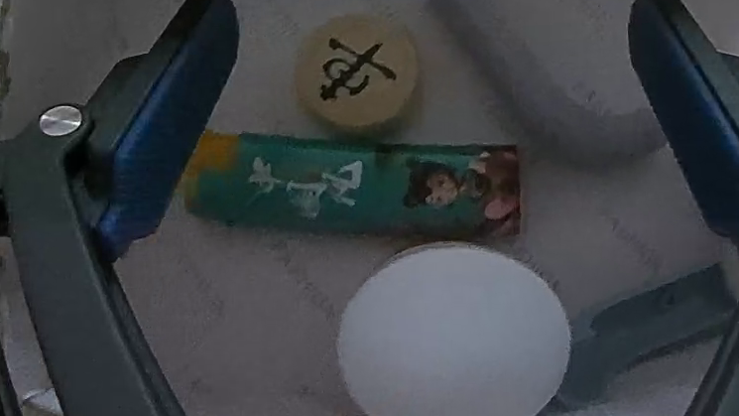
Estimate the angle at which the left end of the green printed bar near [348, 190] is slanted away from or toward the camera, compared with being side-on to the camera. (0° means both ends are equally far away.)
away by 7 deg
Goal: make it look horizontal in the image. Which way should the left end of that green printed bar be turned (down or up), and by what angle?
turn it down by 3 deg
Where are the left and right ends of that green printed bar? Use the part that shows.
[177, 172] and [521, 190]
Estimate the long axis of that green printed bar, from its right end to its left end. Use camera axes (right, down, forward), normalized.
(-1.00, -0.03, 0.08)
